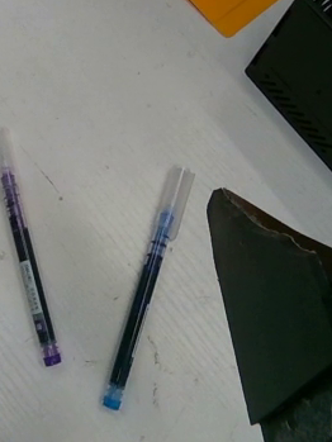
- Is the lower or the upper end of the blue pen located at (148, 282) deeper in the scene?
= Upper
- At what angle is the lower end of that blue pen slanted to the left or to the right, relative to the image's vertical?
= Left by 18°
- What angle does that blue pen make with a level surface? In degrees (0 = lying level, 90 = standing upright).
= 3°
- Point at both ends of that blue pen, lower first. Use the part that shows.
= (108, 407) and (184, 168)
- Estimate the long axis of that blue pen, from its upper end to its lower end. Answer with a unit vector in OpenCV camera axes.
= [-0.30, 0.92, -0.26]
